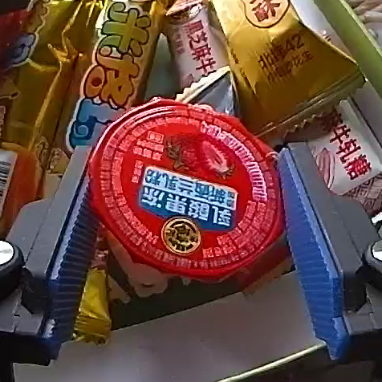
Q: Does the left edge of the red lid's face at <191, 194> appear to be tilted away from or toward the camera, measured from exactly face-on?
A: toward the camera
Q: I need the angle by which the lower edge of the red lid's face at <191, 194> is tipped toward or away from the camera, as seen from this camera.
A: 9° toward the camera
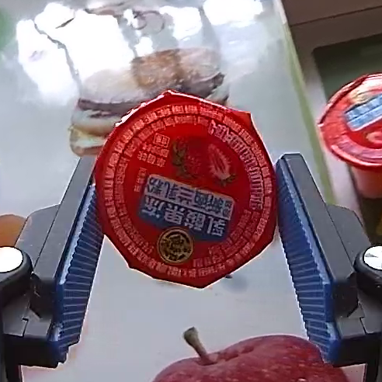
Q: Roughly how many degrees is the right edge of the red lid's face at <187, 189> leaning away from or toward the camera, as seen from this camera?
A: 8° away from the camera
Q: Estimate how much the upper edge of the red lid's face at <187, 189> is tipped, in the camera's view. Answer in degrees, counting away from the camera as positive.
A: 3
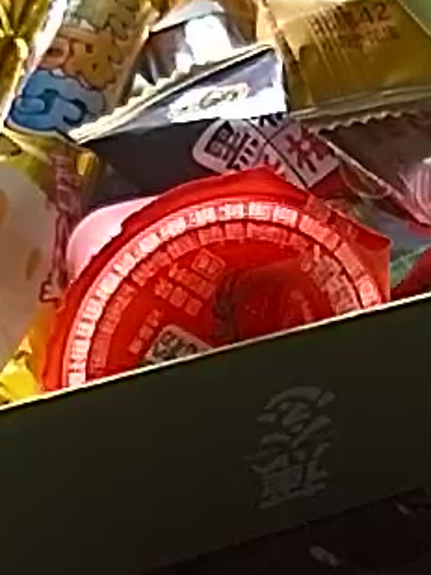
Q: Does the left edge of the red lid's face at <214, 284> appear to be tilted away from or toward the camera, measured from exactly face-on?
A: toward the camera
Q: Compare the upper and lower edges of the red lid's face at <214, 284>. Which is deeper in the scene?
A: the lower edge
